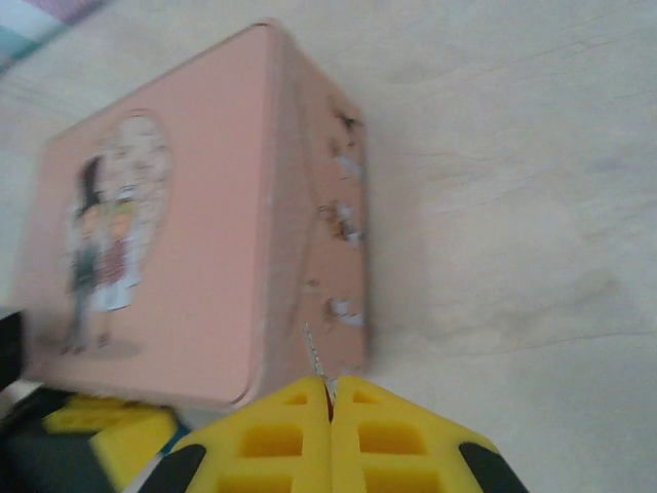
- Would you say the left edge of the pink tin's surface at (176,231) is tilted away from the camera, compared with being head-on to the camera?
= yep
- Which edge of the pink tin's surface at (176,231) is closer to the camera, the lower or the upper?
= lower
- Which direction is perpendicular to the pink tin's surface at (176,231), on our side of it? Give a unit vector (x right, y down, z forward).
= [-0.54, -0.19, -0.82]
